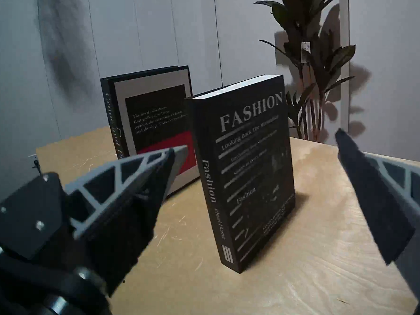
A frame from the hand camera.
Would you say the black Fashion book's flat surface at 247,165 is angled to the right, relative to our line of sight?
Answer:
Yes
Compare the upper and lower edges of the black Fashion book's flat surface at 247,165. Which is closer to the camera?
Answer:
Upper
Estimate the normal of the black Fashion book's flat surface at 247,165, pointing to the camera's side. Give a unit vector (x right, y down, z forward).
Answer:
(0.67, 0.19, -0.72)
